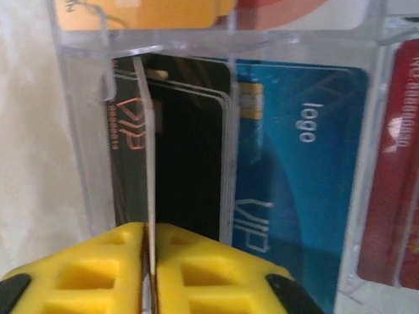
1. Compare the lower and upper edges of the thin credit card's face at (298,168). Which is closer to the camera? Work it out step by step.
Normal (right, down, forward): x=-0.29, y=0.45, z=-0.85
Result: upper
